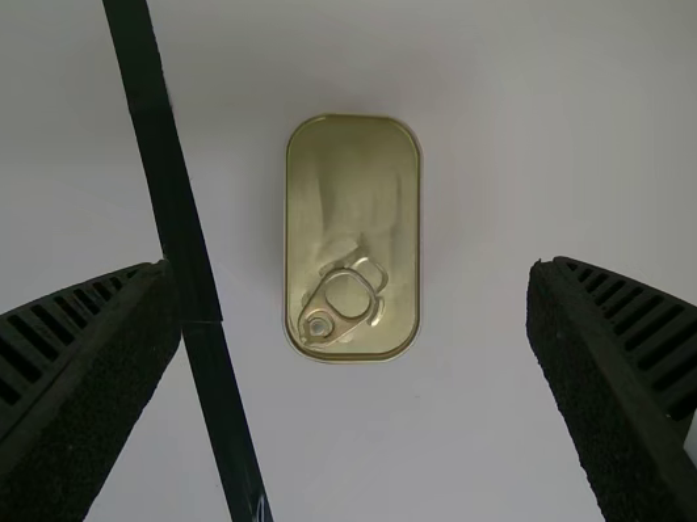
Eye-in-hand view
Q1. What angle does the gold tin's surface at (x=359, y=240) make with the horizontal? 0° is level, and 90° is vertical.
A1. 3°

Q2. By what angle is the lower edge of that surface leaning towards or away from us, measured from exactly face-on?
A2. 1° away from us

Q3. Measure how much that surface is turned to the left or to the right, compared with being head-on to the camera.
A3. 3° to the right

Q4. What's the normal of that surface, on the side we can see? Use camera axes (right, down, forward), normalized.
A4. [0.03, 0.05, -1.00]

